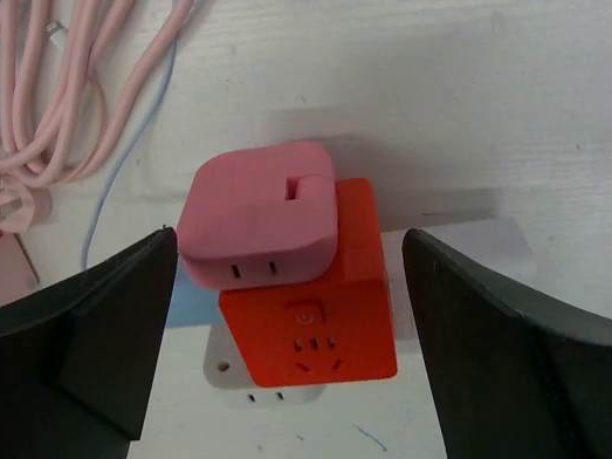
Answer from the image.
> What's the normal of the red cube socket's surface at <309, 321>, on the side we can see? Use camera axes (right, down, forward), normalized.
x=-0.02, y=0.62, z=-0.79
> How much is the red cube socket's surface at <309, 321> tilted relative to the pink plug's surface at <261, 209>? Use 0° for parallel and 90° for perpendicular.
84°
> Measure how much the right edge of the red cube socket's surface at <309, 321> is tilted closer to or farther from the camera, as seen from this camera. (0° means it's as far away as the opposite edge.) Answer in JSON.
{"direction": "closer", "degrees": 2}
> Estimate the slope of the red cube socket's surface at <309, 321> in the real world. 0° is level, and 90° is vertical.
20°
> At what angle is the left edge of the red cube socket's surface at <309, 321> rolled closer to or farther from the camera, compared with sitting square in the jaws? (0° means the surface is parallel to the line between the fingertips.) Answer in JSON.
{"direction": "farther", "degrees": 2}
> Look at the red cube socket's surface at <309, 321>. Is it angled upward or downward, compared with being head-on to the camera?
down
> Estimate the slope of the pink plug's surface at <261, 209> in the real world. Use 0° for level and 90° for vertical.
68°
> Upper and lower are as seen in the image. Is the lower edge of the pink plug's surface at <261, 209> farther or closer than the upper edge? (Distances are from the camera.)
closer
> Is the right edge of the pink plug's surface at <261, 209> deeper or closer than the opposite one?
closer
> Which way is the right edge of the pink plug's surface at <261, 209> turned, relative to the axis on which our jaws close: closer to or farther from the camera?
closer
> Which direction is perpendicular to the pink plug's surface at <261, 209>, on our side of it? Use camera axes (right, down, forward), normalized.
x=-0.16, y=-0.71, z=-0.69
